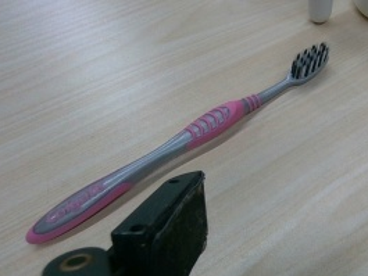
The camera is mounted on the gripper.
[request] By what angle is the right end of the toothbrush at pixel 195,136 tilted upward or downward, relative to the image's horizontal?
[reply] 31 degrees upward
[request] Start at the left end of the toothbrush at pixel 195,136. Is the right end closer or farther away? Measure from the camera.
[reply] Farther away
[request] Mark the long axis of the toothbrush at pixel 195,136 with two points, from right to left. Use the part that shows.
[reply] 332,54 and 24,238
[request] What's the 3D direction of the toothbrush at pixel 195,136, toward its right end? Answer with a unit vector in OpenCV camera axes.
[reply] (0.84, -0.53, 0.13)
